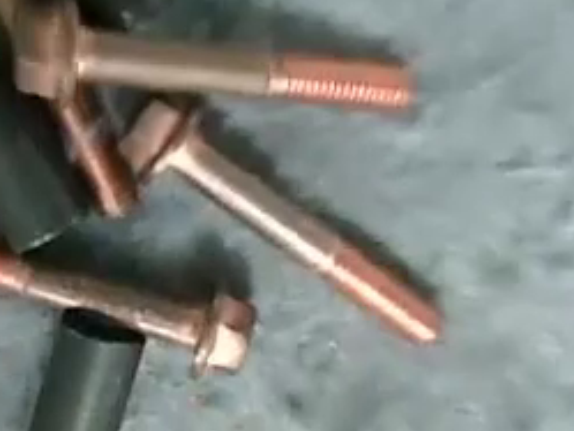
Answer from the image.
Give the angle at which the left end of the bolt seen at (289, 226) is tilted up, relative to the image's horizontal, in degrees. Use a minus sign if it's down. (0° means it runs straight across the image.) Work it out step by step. Ends: left (139, 118); right (439, 333)
Result: 36
